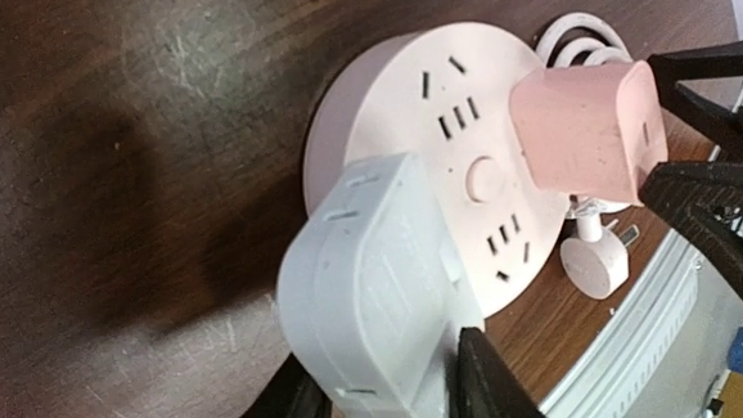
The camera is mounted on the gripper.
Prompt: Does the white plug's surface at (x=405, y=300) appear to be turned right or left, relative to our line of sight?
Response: right

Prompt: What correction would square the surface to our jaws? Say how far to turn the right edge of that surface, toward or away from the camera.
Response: turn it 58° toward the camera

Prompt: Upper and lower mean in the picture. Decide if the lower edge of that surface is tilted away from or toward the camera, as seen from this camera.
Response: toward the camera

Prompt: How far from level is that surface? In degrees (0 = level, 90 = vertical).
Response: 36°

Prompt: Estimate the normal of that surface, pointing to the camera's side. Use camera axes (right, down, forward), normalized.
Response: x=0.82, y=-0.21, z=-0.52

